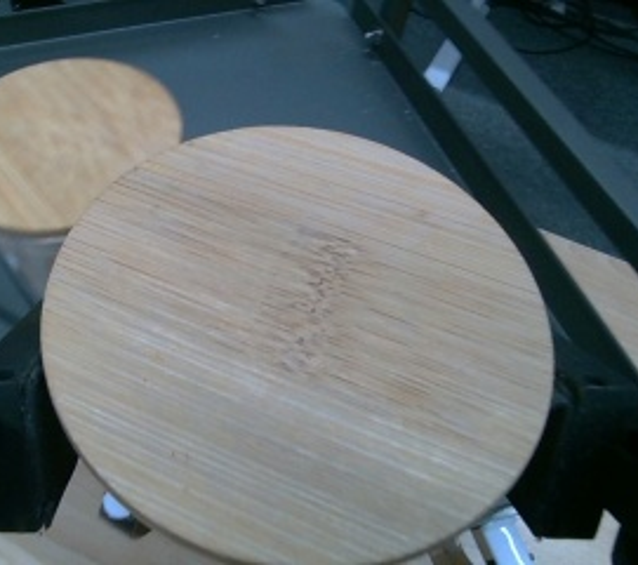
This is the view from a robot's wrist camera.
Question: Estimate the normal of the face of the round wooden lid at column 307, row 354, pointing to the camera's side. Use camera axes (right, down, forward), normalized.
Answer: [0.15, -0.44, -0.88]

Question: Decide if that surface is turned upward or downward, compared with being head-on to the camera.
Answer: up

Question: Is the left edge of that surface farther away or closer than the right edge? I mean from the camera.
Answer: closer

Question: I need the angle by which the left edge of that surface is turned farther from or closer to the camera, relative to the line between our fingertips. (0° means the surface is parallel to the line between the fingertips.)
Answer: farther by 1 deg

